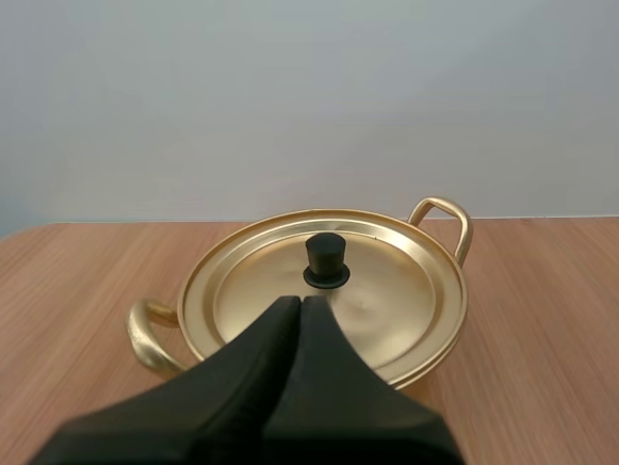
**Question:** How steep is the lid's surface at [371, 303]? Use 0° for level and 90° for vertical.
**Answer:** 3 deg.

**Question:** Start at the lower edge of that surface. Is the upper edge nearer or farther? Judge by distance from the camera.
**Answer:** Farther.

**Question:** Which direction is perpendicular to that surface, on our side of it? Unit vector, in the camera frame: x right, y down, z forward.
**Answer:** (-0.04, -0.86, -0.50)

